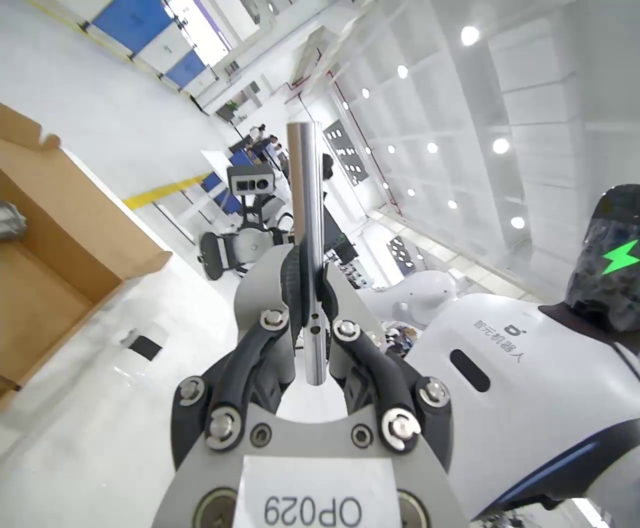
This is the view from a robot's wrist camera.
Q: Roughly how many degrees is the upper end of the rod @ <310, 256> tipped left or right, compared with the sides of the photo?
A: left by 3 deg
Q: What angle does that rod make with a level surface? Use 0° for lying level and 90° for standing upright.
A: 32 deg
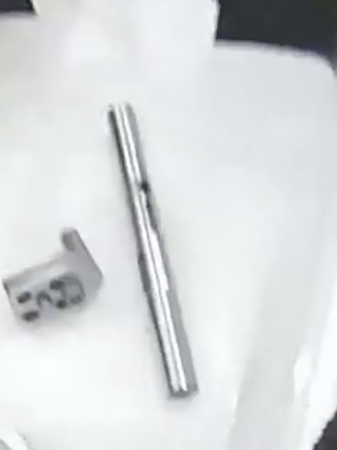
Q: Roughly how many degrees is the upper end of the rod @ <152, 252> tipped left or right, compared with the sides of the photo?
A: left by 13 deg
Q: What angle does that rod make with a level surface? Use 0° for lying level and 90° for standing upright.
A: 0 deg
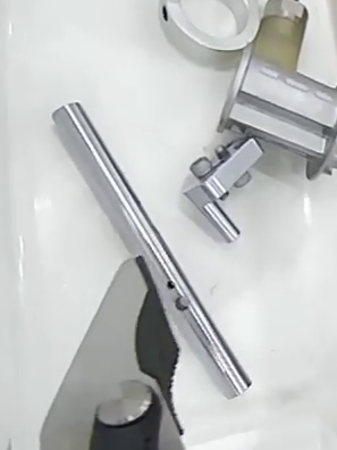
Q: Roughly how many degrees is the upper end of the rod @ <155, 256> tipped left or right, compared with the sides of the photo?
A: left by 33 deg
